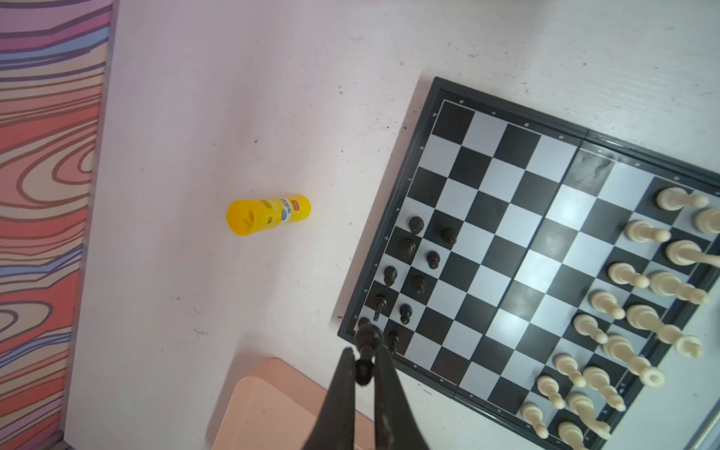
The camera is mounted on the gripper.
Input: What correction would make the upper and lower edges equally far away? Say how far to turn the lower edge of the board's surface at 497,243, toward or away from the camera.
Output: Turn it toward the camera by 12 degrees.
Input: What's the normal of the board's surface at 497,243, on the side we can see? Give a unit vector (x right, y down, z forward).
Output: [-0.23, 0.14, -0.96]
